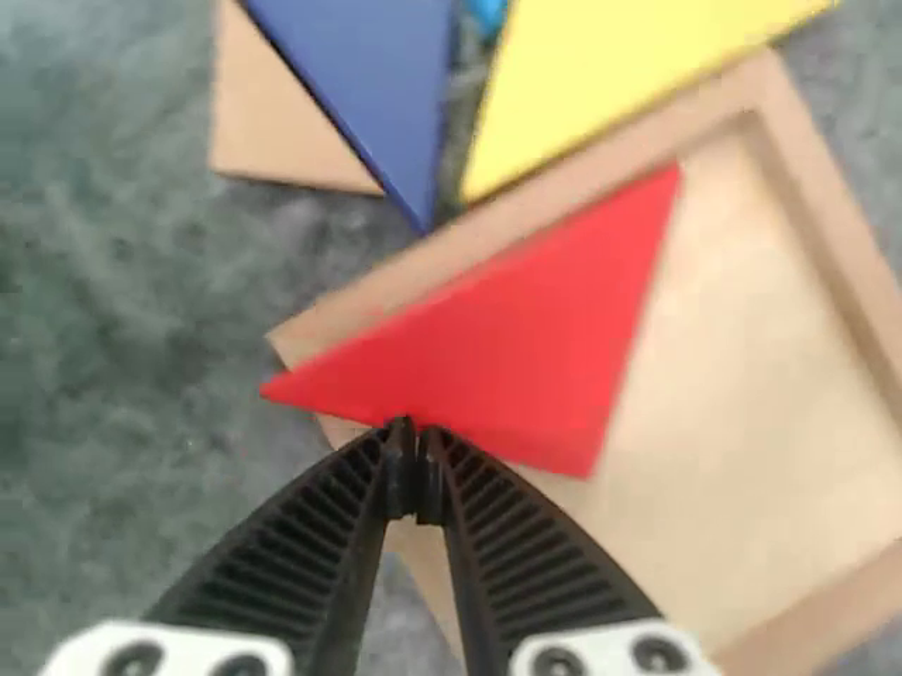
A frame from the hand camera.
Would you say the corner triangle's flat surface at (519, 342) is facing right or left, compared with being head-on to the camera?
Right
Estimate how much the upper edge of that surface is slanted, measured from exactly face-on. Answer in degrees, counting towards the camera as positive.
4
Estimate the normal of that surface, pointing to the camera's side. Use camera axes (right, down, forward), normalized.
[0.15, 0.07, -0.99]
